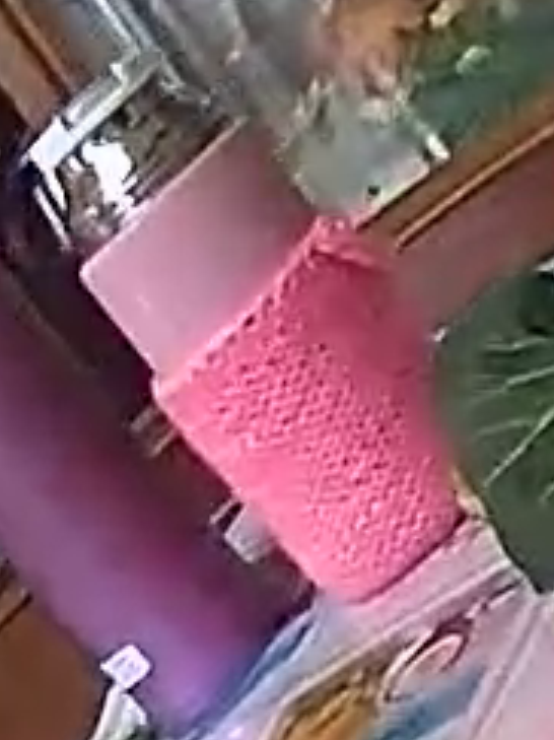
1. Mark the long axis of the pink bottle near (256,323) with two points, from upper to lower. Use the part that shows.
(94,86) and (429,556)
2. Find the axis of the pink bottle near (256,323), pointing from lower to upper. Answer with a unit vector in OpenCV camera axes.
[-0.63, -0.78, -0.01]
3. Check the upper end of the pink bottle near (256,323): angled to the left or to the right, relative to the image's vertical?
To the left.
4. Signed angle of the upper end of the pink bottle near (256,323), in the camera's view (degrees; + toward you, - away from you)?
-1
